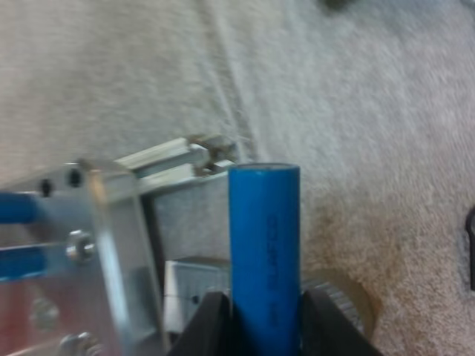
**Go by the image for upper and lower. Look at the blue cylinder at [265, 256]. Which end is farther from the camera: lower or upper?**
Lower.

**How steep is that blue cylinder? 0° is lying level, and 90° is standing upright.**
4°.

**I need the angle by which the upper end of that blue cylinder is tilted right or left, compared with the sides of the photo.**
1° left.

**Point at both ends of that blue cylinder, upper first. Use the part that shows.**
[263, 164] and [268, 355]

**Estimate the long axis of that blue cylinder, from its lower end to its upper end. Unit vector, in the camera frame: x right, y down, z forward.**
[-0.03, -1.00, -0.07]

